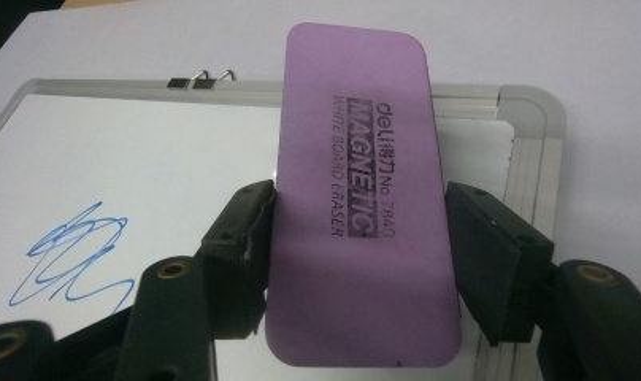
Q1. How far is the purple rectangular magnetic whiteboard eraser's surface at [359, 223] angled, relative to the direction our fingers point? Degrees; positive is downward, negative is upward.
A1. -39

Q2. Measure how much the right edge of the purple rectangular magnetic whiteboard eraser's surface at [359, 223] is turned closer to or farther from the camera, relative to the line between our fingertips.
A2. Farther from the camera by 2°

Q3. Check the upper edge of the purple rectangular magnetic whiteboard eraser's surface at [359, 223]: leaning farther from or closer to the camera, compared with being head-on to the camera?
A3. Farther from the camera

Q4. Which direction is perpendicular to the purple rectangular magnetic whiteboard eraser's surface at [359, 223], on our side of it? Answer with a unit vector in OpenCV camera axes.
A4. (0.03, -0.36, -0.93)

